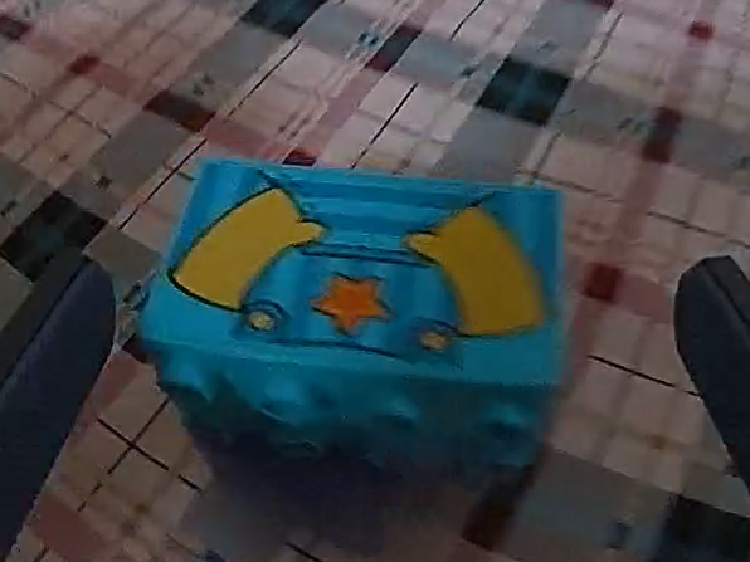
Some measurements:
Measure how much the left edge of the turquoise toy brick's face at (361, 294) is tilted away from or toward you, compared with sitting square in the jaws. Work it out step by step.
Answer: Normal (right, down, forward): (-0.04, -0.54, -0.84)
Line between the fingertips: (1.00, 0.01, -0.02)
Result: 1 degree away
